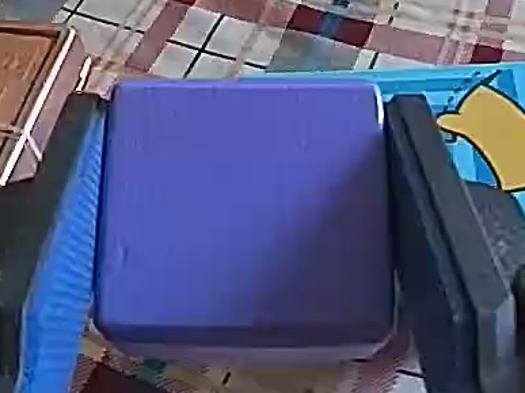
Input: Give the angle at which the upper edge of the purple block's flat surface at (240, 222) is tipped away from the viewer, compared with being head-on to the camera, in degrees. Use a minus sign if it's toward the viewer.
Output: 15
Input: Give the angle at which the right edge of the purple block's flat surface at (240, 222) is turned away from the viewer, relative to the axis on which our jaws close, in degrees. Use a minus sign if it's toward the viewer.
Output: -4
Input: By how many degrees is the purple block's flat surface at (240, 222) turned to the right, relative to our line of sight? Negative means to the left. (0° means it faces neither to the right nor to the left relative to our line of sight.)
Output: -4
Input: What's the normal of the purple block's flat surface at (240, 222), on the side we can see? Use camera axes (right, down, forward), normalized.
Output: x=-0.04, y=-0.30, z=-0.95
